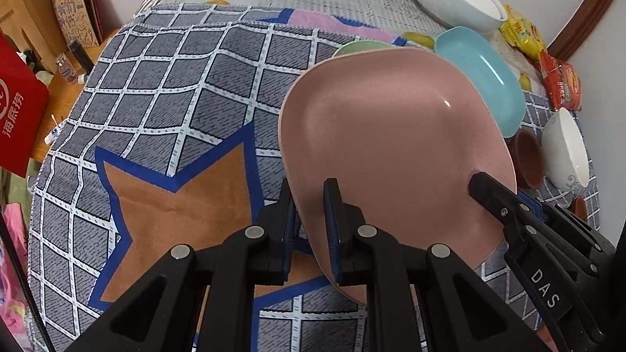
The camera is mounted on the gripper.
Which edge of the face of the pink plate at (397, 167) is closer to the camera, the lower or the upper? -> lower
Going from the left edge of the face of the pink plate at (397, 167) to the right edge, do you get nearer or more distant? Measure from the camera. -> more distant
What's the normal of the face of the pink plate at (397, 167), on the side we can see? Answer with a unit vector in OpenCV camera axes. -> x=0.13, y=-0.18, z=-0.97
